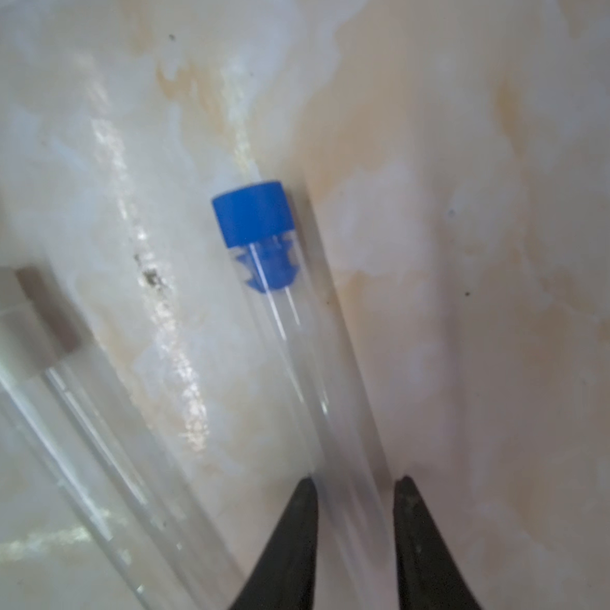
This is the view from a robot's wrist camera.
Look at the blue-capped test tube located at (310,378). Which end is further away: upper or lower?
lower

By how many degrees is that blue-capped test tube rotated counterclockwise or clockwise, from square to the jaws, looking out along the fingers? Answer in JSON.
{"direction": "CCW", "degrees": 17}

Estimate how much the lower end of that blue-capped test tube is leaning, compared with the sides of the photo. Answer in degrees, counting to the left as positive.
-19

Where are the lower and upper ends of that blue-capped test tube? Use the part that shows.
(389,605) and (244,187)

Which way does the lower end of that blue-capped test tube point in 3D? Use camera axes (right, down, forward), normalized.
x=0.33, y=0.92, z=0.22

